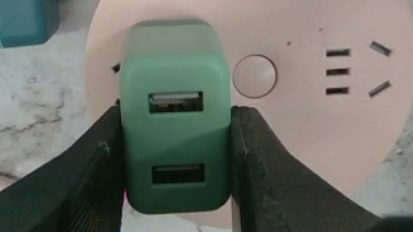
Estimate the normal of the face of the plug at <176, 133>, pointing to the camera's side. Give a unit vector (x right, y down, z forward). [0.09, 0.27, -0.96]
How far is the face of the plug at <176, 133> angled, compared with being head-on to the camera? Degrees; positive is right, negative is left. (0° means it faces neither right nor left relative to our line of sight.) 2
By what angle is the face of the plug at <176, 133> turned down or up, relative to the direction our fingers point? up by 41 deg
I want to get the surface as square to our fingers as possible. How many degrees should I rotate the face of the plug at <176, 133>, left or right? turn it left by 6 deg
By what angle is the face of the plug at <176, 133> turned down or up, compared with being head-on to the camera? down by 18 deg
